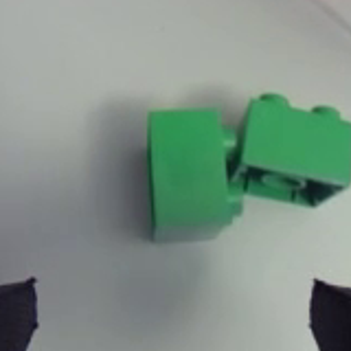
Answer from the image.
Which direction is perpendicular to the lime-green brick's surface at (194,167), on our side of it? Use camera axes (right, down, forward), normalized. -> (0.10, -0.23, -0.97)
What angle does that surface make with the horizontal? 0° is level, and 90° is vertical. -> 3°
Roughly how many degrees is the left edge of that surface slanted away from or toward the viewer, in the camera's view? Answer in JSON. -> {"direction": "toward", "degrees": 8}
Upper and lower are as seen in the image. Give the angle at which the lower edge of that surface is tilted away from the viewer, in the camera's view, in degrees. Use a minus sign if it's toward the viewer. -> -14
